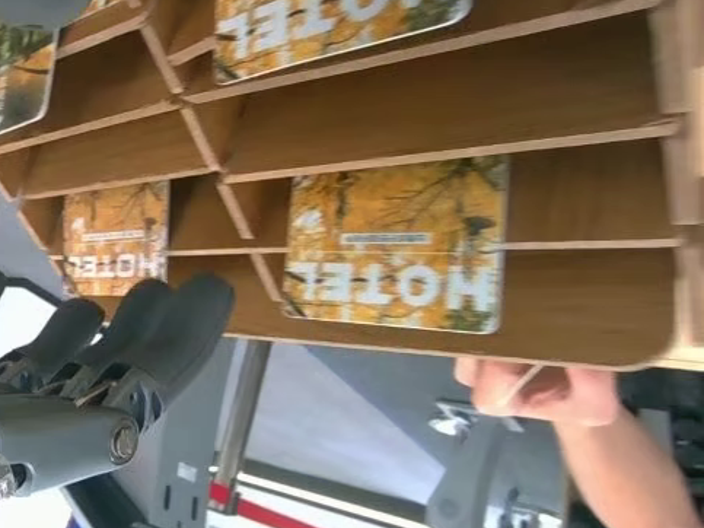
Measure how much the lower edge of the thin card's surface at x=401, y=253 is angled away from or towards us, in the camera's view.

11° towards us

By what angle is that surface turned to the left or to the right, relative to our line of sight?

20° to the left

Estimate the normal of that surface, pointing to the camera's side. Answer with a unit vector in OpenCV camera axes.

(-0.39, -0.17, -0.90)

